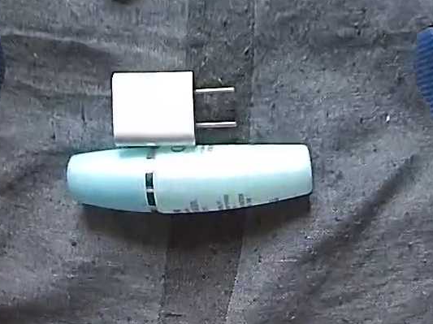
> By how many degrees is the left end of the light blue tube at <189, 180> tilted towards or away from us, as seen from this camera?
5° away
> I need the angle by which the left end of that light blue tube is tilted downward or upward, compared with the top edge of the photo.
1° down
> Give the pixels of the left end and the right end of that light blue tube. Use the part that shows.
<67, 177> and <311, 171>
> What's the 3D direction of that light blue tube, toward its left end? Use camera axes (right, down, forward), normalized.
x=-1.00, y=0.05, z=0.03
